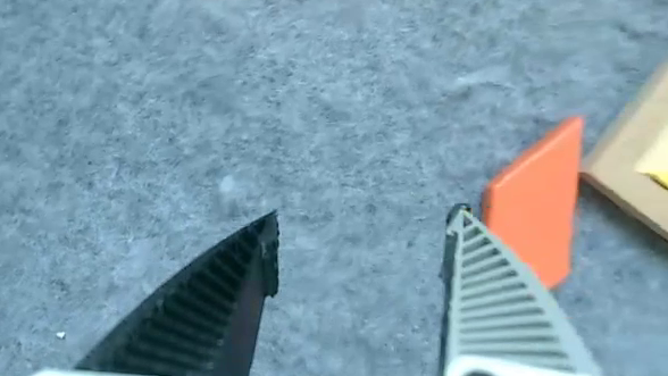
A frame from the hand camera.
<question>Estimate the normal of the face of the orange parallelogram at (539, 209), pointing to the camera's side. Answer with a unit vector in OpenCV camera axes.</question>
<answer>(-0.01, -0.01, -1.00)</answer>
